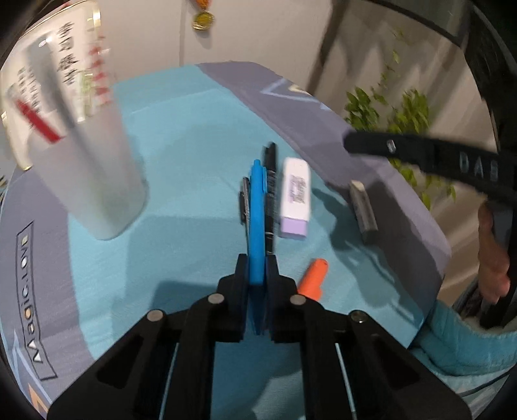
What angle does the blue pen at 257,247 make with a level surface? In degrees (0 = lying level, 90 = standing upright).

2 deg

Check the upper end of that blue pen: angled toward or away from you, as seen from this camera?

away

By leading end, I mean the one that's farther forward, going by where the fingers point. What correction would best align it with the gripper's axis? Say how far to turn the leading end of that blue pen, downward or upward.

turn it down by 44 deg

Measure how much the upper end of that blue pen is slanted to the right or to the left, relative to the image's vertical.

right by 1 deg

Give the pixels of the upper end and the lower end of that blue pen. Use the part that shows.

258,159 and 256,334

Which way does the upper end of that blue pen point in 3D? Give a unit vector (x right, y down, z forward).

(0.01, -0.86, 0.51)

